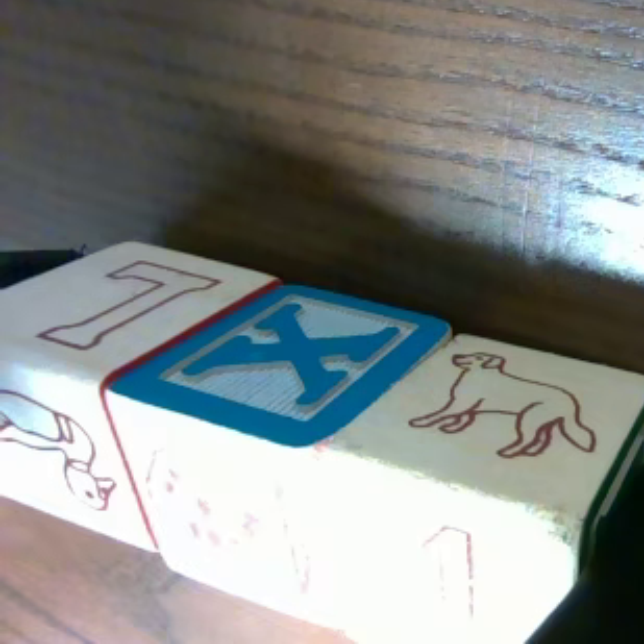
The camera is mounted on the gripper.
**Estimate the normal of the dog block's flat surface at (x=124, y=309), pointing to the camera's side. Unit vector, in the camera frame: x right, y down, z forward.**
[-0.18, -0.82, -0.54]

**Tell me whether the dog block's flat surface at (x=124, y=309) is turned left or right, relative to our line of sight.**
Left.

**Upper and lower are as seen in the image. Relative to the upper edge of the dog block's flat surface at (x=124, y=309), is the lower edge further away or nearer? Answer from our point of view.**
Nearer.

